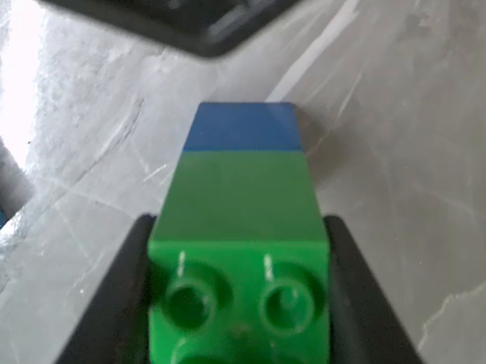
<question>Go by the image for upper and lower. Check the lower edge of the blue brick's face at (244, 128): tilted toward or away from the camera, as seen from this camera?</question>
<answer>toward</answer>
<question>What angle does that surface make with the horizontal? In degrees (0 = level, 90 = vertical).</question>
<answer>90 degrees</answer>
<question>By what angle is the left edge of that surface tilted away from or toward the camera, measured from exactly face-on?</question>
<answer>away by 1 degree</answer>
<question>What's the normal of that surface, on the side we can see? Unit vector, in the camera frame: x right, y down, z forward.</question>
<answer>x=-0.01, y=-0.91, z=-0.42</answer>
